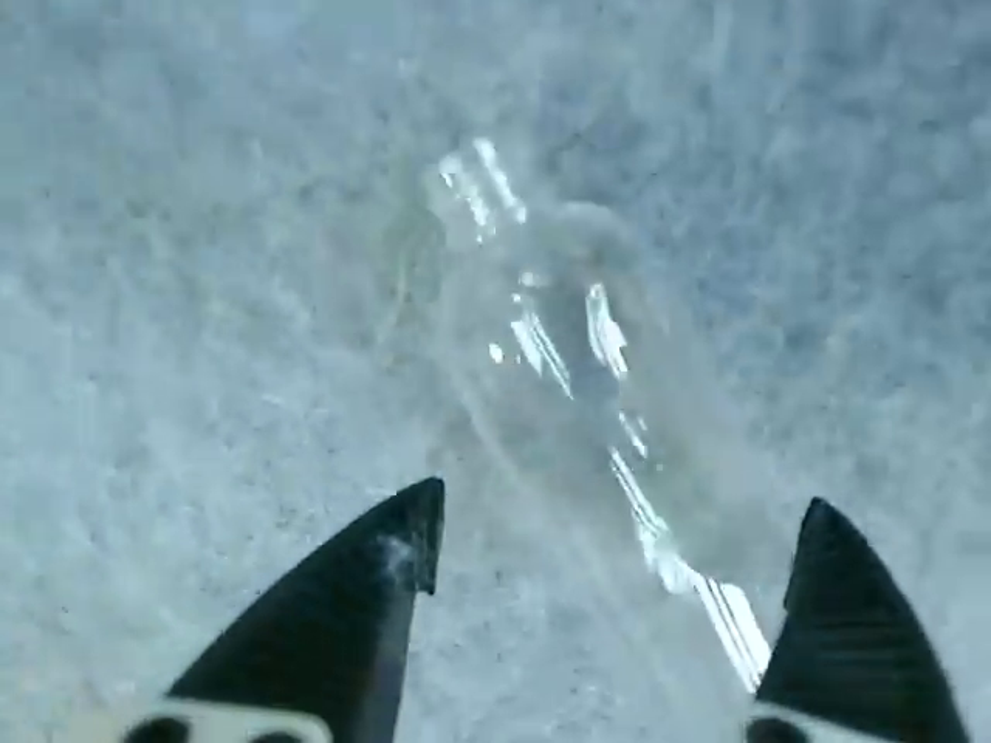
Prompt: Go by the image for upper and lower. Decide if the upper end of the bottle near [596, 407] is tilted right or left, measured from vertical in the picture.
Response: left

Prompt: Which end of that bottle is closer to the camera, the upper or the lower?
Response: the upper end

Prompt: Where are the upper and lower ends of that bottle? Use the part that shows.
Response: [446, 156] and [762, 684]

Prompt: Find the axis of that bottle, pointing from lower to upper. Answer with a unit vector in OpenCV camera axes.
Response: x=-0.52, y=-0.82, z=-0.25

